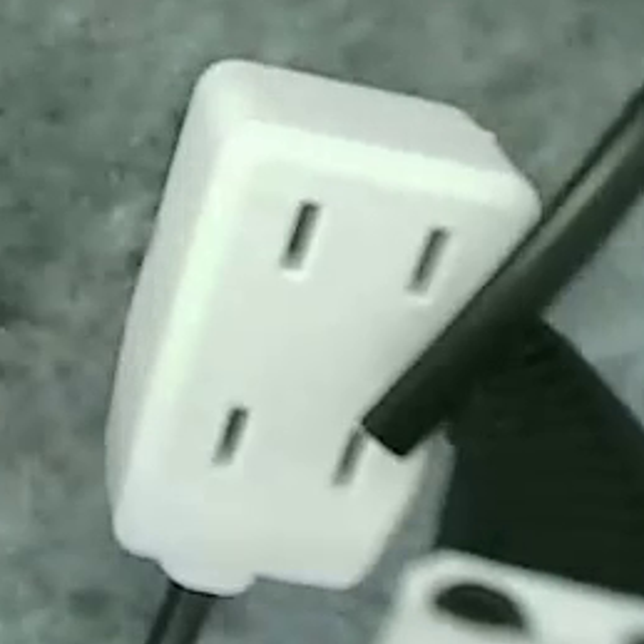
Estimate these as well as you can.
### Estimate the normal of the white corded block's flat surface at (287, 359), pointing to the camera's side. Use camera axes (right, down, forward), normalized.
[0.20, 0.56, -0.80]

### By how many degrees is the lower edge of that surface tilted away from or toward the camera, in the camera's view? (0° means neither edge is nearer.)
36° away from the camera

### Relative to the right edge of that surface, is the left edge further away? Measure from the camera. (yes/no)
no

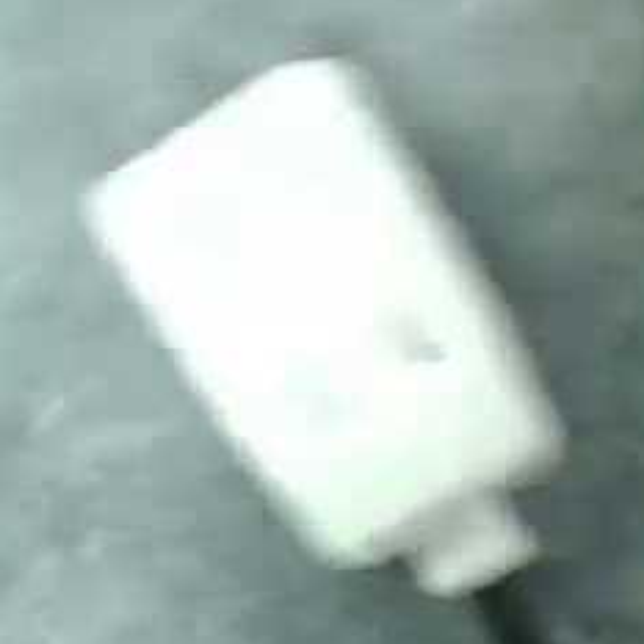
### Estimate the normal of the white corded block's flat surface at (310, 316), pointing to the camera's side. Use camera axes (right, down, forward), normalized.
[-0.08, -0.15, -0.99]

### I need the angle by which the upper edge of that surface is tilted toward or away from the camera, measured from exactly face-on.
9° away from the camera

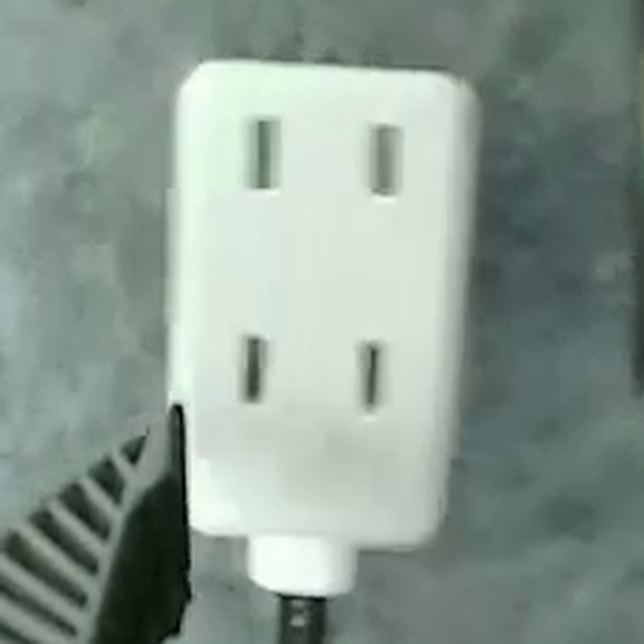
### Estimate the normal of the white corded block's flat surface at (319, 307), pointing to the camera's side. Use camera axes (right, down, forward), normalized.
[-0.01, 0.20, -0.98]

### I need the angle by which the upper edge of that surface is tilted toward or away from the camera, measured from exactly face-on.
11° toward the camera

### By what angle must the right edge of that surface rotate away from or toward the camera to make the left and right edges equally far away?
turn it 1° away from the camera

